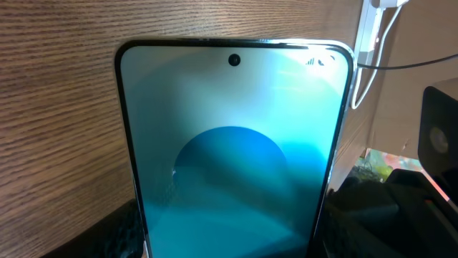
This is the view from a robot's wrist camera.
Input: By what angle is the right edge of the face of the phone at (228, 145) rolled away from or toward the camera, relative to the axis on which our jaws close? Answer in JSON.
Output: {"direction": "toward", "degrees": 1}
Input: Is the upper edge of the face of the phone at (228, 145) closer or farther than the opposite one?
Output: Closer
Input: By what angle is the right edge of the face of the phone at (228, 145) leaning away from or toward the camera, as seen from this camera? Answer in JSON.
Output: {"direction": "toward", "degrees": 2}
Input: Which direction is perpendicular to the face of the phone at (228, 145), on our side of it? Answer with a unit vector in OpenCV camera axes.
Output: [-0.03, 0.37, -0.93]
